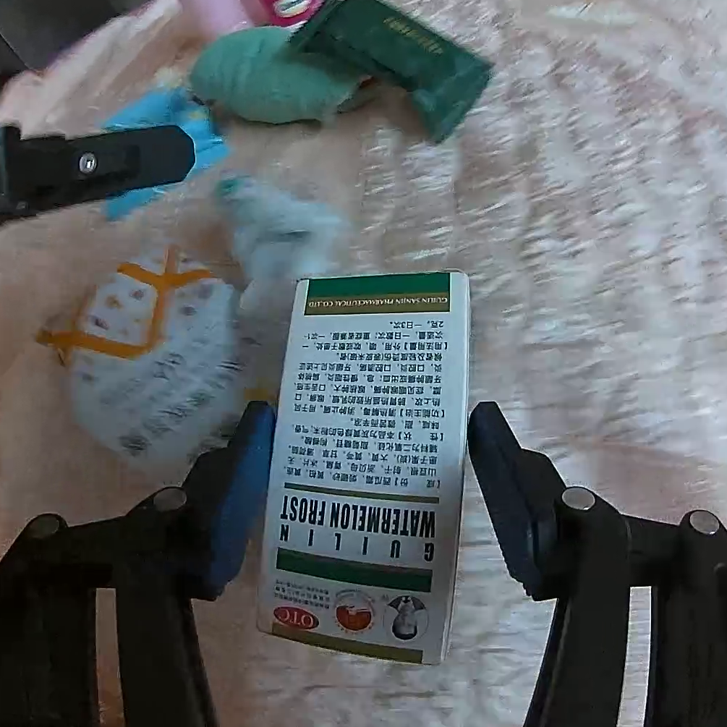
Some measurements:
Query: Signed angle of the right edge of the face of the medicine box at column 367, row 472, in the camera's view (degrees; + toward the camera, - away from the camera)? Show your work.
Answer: Normal (right, down, forward): (-0.23, -0.31, -0.92)
Result: 13
